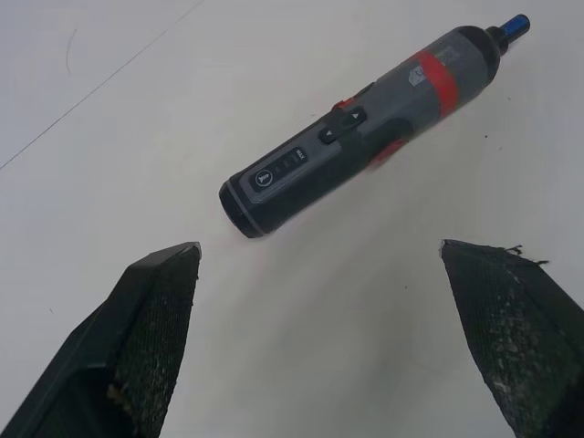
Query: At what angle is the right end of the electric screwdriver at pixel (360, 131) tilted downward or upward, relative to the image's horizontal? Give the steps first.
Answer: Ends: right (527, 18); left (231, 219)
Result: up by 34°
